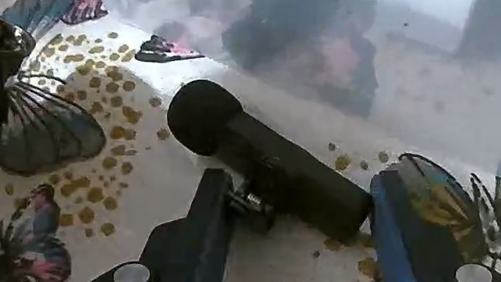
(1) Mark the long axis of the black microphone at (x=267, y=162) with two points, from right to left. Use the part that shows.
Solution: (x=362, y=225) and (x=173, y=96)
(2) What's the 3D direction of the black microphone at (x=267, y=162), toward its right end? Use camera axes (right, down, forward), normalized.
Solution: (0.77, 0.53, -0.34)
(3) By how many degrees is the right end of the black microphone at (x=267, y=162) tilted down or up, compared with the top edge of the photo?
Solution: Down by 34°.
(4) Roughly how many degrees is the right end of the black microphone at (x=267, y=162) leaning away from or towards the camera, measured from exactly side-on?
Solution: Towards the camera by 18°.
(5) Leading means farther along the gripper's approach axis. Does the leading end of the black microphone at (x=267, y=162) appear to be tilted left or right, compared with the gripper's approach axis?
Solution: Left.
